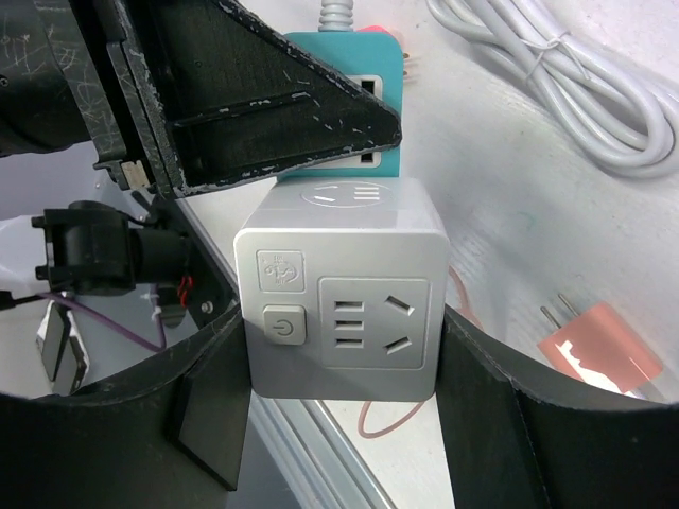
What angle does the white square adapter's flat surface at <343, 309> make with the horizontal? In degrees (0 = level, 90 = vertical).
39°
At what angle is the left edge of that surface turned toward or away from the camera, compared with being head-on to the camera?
Away by 5°
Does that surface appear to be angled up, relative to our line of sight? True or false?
False
